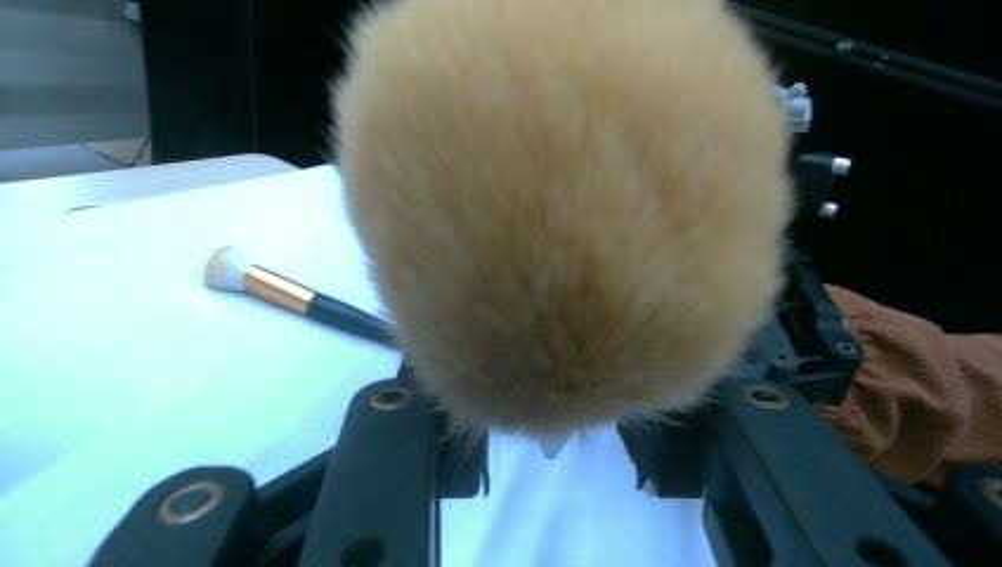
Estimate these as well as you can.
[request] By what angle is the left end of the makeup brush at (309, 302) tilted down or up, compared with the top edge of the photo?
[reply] 22 degrees up
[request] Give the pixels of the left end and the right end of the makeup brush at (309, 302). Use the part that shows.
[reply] (208, 261) and (398, 339)
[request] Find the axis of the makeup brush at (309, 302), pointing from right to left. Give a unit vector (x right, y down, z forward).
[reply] x=-0.92, y=-0.38, z=-0.03
